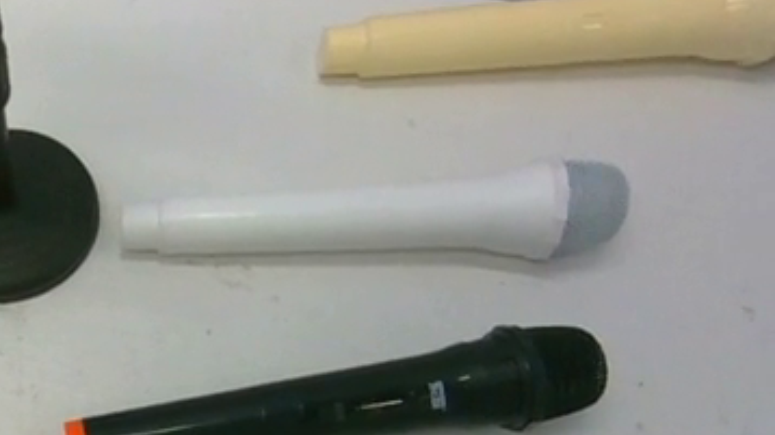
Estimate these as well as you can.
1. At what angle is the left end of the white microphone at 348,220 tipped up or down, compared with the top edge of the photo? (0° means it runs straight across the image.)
down by 2°
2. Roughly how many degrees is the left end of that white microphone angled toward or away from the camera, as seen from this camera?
toward by 9°
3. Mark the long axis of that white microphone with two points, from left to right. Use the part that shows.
122,230 and 628,208
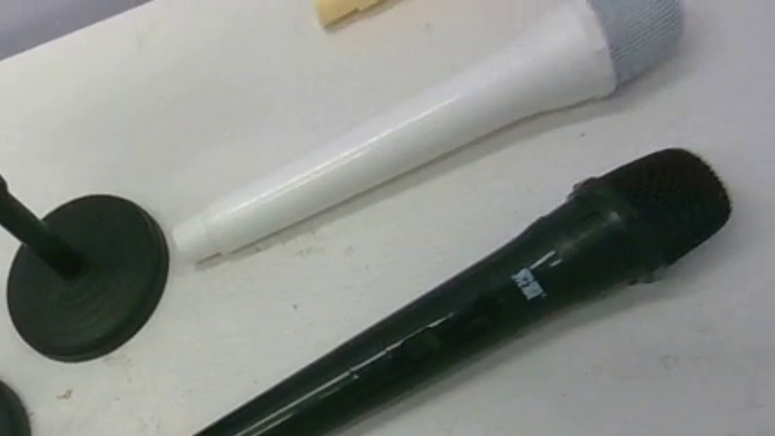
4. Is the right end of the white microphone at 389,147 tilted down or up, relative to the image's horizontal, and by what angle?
up by 26°
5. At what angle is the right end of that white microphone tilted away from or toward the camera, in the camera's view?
toward by 3°
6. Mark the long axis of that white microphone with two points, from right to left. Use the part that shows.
679,4 and 177,251
